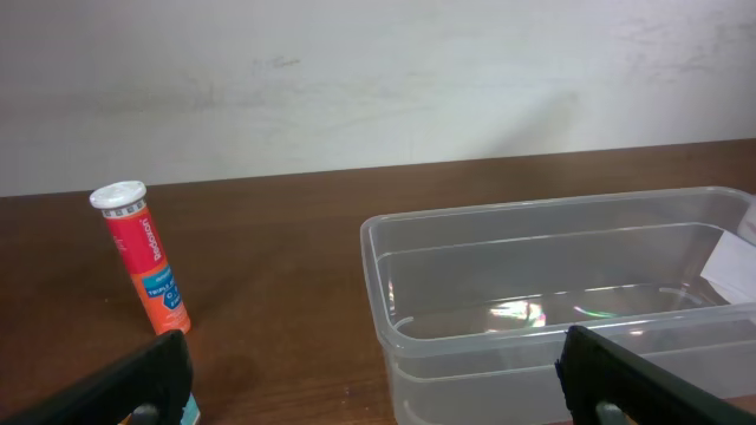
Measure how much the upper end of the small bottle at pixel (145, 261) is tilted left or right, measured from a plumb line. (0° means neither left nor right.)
0°
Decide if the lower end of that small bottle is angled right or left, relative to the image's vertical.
Right
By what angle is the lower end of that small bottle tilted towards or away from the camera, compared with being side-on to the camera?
35° away
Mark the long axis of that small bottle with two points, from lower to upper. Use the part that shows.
(176, 336) and (114, 183)
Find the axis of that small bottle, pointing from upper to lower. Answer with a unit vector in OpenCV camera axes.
(-0.02, 0.84, 0.54)
